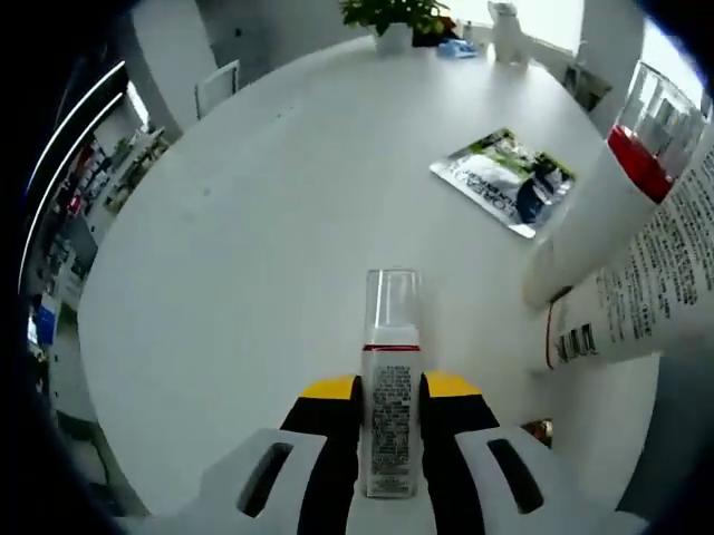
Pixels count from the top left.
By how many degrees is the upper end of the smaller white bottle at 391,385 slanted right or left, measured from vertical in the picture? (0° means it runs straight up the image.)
1° left

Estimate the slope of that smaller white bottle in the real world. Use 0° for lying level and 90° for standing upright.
6°

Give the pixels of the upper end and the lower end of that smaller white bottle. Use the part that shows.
388,270 and 392,498

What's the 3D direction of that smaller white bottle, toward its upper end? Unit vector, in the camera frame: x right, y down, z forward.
(0.02, -0.93, 0.37)

